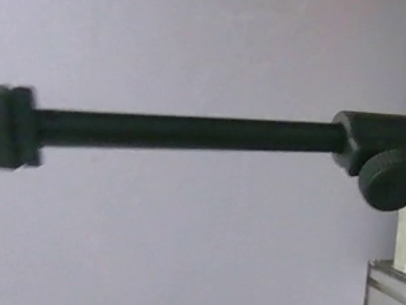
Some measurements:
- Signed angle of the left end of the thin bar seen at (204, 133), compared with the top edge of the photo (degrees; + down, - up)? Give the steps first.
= Ends: left (38, 127); right (344, 139)
Result: -2
